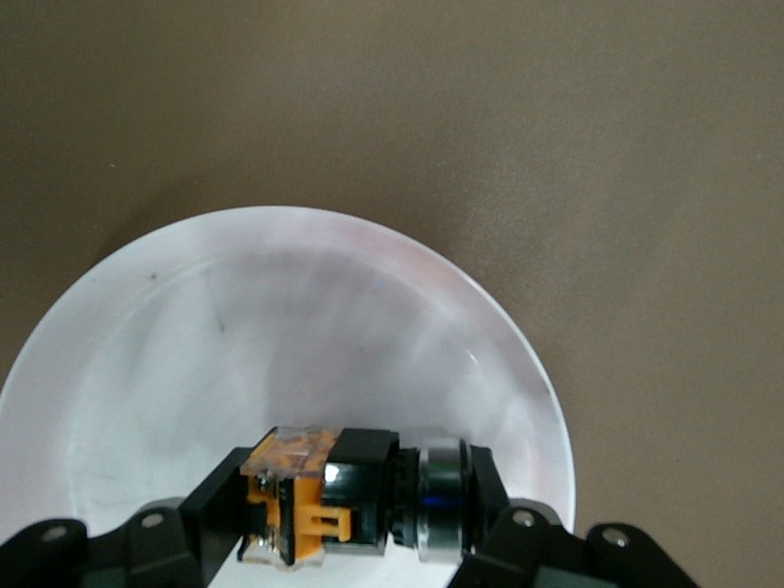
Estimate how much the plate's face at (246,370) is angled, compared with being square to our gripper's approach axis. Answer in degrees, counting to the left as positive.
1
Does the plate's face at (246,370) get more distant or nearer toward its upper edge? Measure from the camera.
Nearer
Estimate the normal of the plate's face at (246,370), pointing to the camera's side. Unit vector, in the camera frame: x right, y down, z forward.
x=-0.02, y=0.09, z=-1.00
